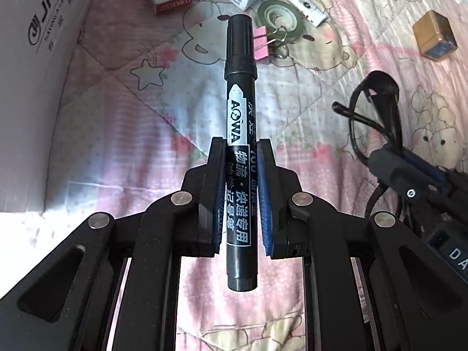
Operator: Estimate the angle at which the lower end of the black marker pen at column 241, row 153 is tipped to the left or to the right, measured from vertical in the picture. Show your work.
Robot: Ends: lower column 240, row 291; upper column 241, row 13
Result: 0 degrees
